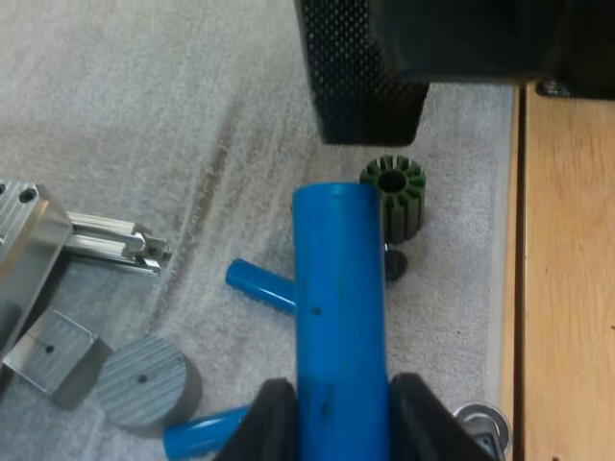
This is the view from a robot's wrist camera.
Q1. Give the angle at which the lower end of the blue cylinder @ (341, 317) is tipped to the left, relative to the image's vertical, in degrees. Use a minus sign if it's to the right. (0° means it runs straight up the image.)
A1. -2

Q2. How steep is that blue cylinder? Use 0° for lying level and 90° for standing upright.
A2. 25 deg.

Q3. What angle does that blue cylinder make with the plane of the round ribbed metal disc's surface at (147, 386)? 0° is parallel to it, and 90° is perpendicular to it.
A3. 24 deg.

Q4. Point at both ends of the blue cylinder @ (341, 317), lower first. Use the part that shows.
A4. (348, 460) and (336, 183)

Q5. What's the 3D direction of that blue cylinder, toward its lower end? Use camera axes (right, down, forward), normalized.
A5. x=0.04, y=0.99, z=-0.12

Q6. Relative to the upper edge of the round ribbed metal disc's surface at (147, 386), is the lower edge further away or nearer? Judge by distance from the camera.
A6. Nearer.

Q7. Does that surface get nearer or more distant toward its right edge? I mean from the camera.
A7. Nearer.

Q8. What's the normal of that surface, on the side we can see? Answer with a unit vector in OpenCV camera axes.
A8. x=-0.12, y=-0.51, z=-0.85

